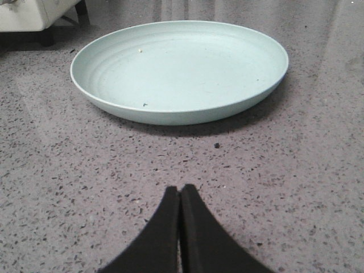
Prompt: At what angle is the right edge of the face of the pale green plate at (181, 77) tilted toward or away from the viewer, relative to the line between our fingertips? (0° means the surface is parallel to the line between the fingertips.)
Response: toward the viewer by 1°

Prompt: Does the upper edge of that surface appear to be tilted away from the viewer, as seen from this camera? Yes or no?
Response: yes

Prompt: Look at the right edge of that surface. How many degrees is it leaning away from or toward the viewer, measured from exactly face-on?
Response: toward the viewer by 6°

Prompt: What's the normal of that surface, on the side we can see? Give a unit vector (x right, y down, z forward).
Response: [-0.05, -0.75, -0.66]

